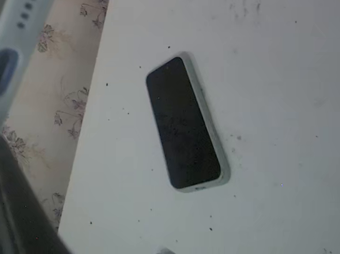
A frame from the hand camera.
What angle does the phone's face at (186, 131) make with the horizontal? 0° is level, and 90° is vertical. 1 deg
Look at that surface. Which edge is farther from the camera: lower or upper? The upper edge
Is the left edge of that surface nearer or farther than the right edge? Farther
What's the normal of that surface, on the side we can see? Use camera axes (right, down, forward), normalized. (-0.72, -0.19, -0.67)
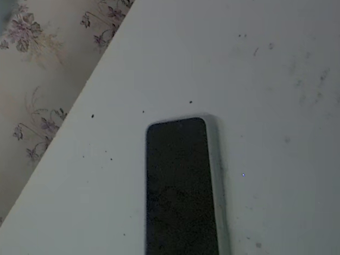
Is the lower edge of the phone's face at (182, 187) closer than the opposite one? Yes
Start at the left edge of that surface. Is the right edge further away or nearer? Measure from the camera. Nearer
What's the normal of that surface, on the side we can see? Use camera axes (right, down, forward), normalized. (-0.61, -0.45, -0.65)
